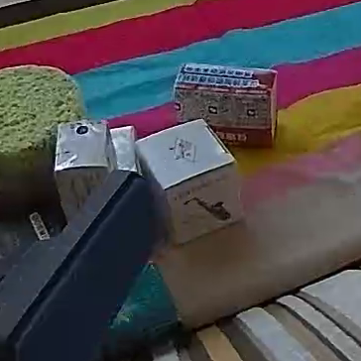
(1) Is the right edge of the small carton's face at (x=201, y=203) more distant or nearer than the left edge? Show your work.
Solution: Normal (right, down, forward): (0.39, 0.57, -0.72)
Result: more distant
